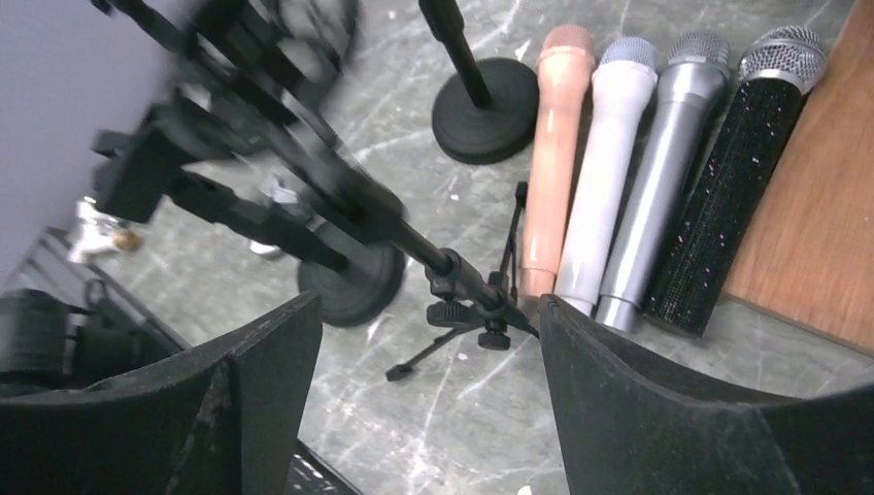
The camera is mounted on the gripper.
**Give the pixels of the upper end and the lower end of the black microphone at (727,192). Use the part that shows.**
(798,26) and (668,330)

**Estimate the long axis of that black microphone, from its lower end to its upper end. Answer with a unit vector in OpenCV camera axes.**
x=0.44, y=-0.90, z=0.07

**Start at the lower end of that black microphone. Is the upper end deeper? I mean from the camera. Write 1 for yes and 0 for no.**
1

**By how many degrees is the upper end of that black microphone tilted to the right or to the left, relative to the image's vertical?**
to the right by 23°

